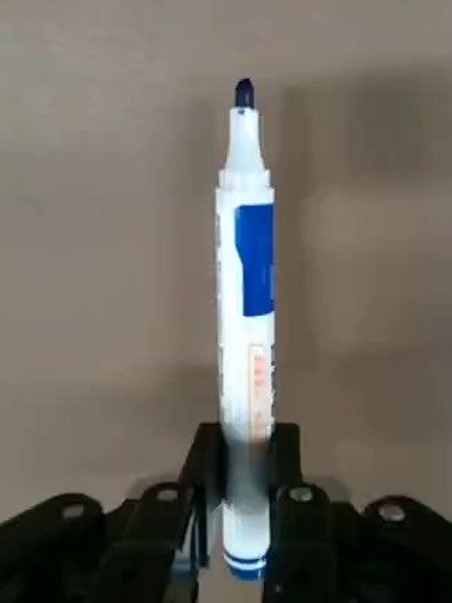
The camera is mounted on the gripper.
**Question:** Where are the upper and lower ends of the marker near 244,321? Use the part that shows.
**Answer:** 243,79 and 246,579

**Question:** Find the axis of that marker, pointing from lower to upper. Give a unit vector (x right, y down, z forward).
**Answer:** (-0.01, -0.97, -0.26)

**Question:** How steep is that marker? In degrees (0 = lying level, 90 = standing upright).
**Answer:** 5 degrees

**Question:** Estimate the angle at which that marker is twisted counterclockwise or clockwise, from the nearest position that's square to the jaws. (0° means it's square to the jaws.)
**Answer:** clockwise by 1 degree

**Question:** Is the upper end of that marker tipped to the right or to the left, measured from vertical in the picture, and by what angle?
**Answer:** 0 degrees

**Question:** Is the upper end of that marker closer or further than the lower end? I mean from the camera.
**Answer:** closer

